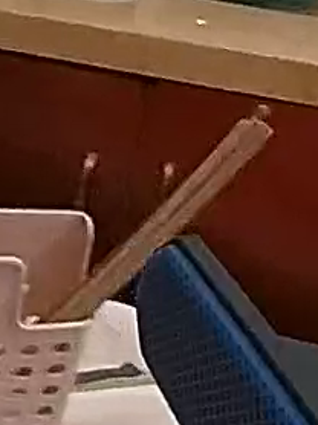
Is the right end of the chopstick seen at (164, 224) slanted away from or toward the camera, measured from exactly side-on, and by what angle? toward by 16°
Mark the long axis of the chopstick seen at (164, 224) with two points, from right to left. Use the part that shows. (271, 112) and (51, 330)
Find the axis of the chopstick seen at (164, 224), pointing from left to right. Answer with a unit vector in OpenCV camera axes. [0.69, -0.67, -0.27]
